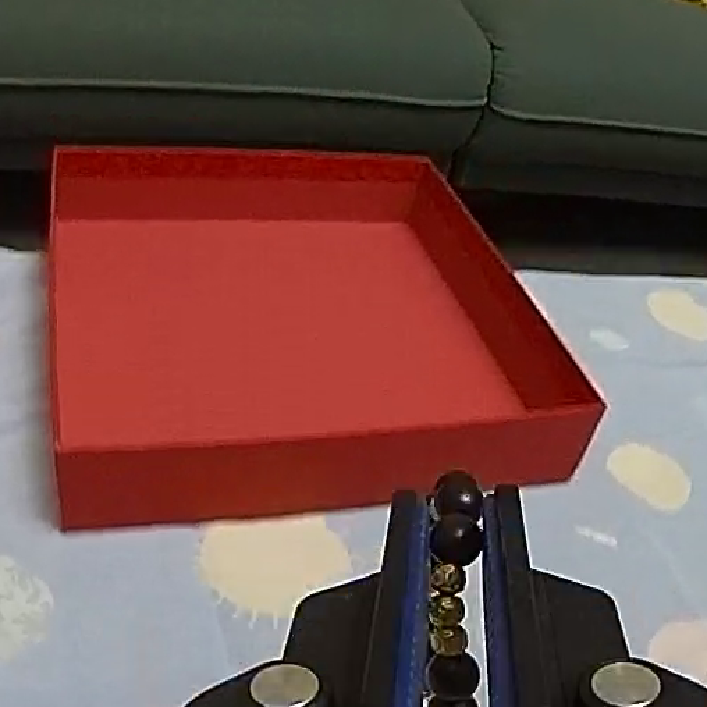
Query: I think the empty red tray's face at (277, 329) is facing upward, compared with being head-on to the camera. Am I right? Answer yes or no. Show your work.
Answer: Normal (right, down, forward): x=0.18, y=-0.76, z=-0.63
Result: yes
